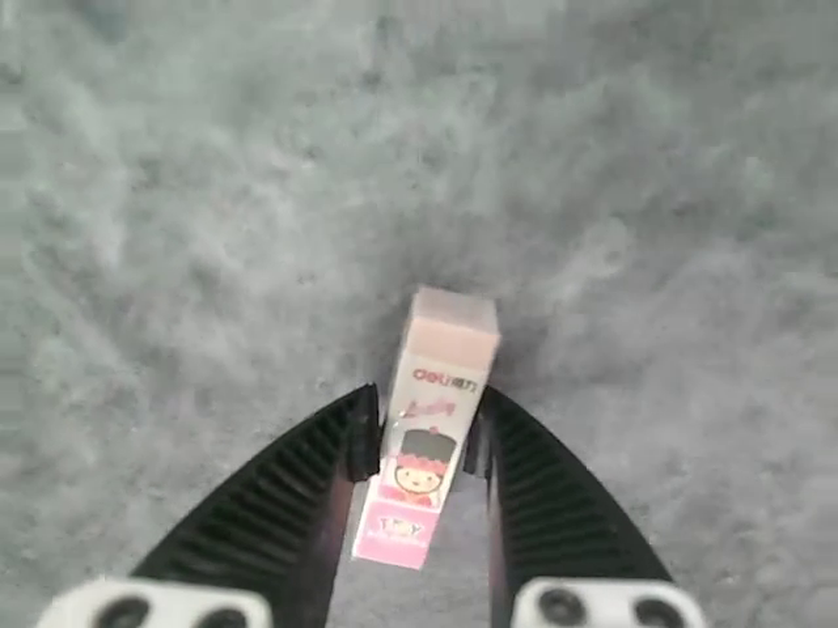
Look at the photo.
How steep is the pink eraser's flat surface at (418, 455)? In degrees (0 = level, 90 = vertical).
4 degrees
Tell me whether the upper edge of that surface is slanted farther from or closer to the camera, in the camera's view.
closer to the camera
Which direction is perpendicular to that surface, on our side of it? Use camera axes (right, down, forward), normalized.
x=-0.09, y=0.48, z=-0.87
